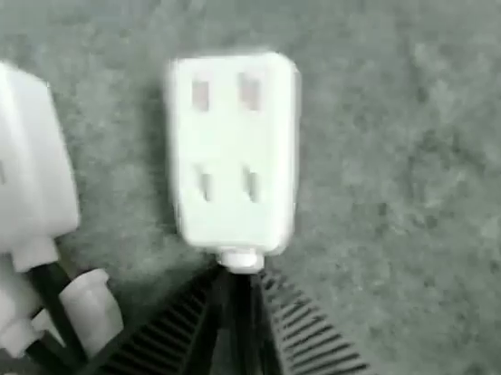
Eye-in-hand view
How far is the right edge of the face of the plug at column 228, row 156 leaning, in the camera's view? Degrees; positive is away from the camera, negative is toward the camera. -14
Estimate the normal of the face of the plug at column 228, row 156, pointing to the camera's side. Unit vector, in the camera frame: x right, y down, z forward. (-0.20, 0.20, -0.96)
